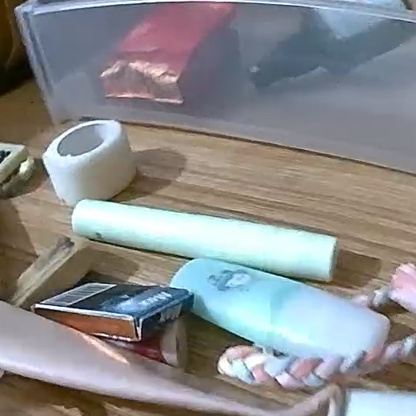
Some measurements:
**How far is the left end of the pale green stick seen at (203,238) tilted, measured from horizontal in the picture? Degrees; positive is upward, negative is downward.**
9

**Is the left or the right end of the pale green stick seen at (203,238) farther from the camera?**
The left end.

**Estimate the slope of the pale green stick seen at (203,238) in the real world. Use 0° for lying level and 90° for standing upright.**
1°.

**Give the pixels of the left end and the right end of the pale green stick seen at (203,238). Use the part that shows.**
(70,218) and (337,259)

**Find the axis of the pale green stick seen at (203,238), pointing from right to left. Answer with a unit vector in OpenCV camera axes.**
(-0.89, -0.12, 0.44)

